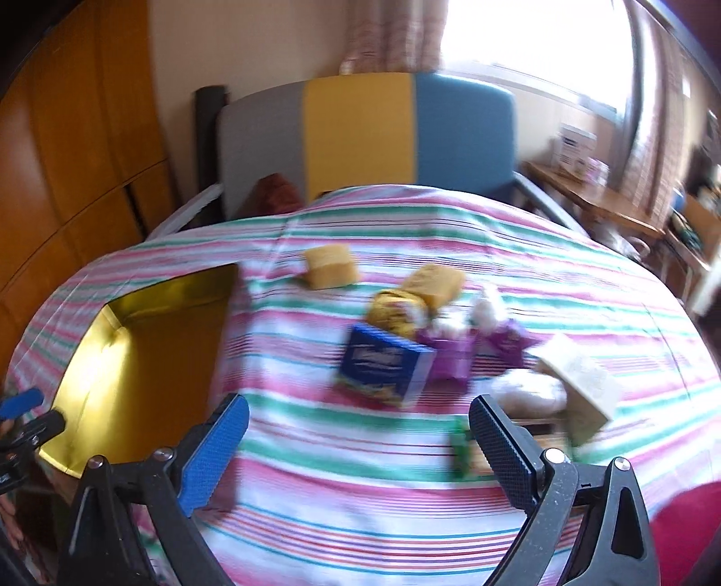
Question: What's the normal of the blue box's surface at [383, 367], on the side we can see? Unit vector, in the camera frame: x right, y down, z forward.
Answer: x=-0.34, y=0.03, z=-0.94

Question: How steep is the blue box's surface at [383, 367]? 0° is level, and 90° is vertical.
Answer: 55°.

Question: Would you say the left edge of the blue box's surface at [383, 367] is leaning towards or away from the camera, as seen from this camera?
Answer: Away from the camera.

